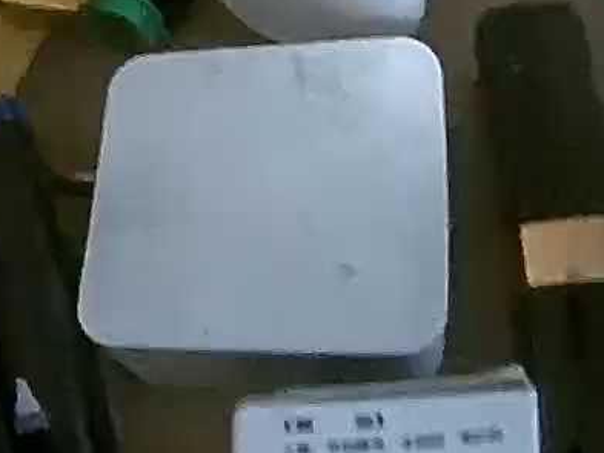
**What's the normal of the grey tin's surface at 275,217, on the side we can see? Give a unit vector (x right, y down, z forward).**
[-0.13, -0.39, -0.91]

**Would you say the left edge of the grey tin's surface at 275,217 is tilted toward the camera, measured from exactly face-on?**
no

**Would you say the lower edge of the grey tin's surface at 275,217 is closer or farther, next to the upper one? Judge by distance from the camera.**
closer

